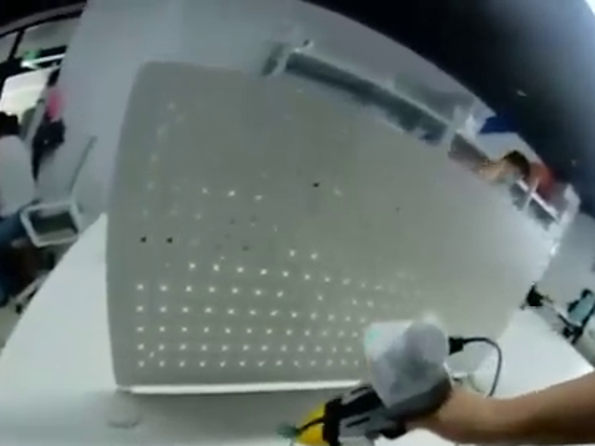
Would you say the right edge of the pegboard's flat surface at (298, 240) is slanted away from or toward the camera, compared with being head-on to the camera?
away from the camera
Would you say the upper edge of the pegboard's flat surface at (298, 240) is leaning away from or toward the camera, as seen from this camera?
toward the camera
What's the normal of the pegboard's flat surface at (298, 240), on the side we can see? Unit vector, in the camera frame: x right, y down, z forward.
(0.31, 0.31, -0.90)
